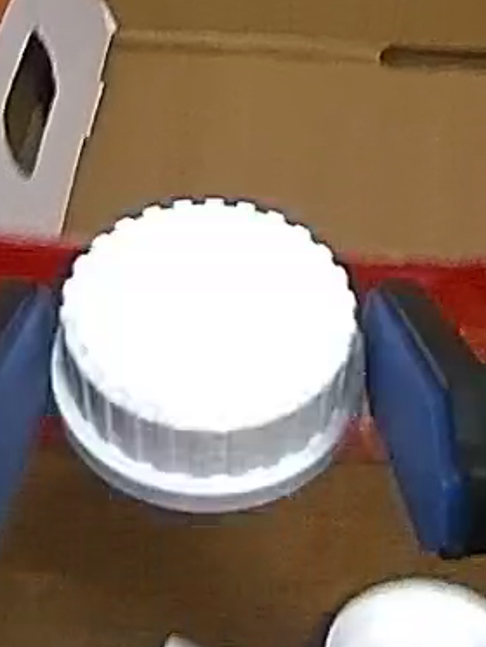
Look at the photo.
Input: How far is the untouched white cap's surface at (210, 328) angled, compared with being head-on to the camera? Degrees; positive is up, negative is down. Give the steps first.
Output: Normal (right, down, forward): (-0.05, -0.60, -0.80)
Result: 37
